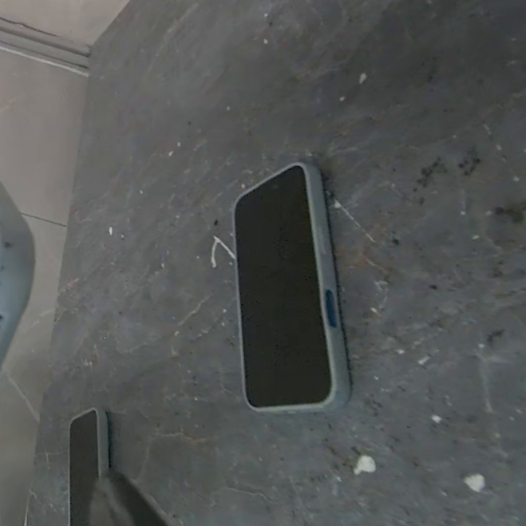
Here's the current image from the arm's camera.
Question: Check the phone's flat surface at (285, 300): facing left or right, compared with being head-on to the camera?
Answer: left

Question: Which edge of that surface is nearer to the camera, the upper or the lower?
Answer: the lower edge

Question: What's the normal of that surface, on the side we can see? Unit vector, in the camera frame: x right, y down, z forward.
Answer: (-0.78, -0.19, -0.59)

